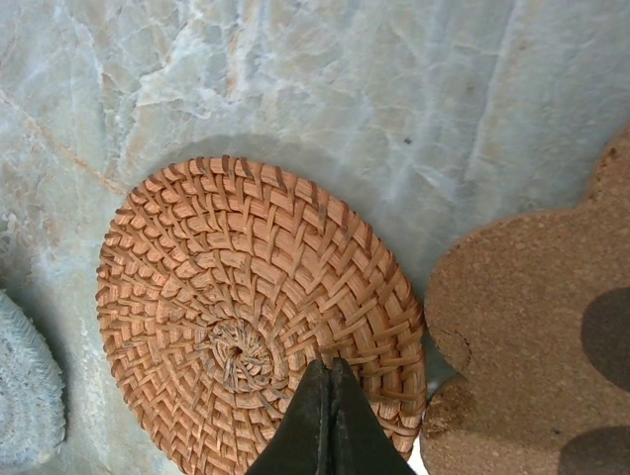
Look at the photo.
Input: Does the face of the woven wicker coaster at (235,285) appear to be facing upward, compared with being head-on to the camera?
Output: No
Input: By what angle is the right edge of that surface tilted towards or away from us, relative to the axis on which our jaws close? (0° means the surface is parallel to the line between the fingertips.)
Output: Towards by 22°
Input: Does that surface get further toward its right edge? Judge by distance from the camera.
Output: No
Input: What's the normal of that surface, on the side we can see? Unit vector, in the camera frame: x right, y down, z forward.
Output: x=-0.41, y=0.20, z=-0.89
